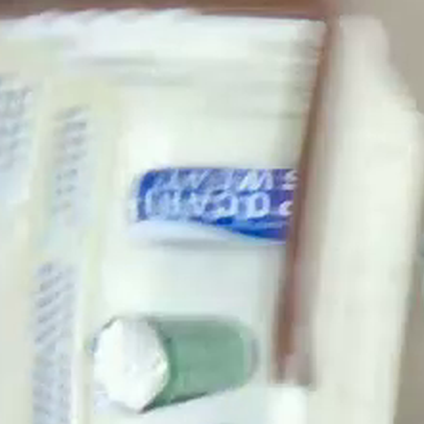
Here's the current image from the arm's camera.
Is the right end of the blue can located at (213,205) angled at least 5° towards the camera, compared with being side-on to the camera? yes
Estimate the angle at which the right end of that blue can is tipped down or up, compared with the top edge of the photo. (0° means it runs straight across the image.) up by 2°
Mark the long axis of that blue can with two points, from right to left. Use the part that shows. (296,203) and (131,208)
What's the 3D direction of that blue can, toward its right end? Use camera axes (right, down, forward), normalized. (0.87, -0.01, -0.49)
